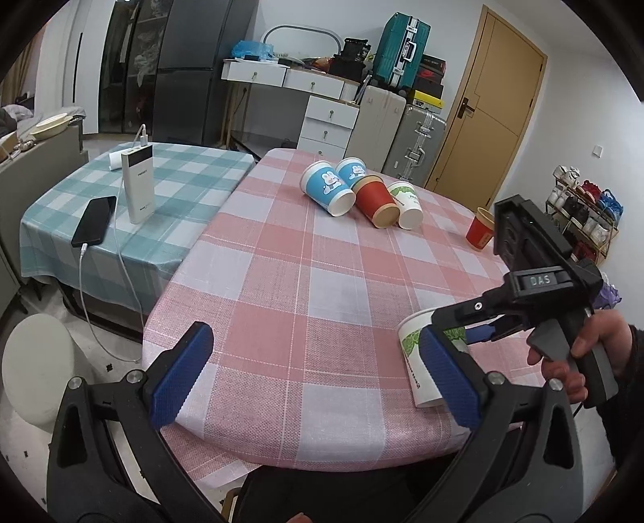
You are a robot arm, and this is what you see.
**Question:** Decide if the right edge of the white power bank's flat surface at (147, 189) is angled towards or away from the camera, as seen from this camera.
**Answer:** away

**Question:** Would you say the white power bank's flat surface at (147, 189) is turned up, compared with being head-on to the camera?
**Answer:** no

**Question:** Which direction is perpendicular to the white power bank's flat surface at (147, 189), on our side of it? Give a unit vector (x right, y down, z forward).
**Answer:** (0.94, 0.34, -0.04)

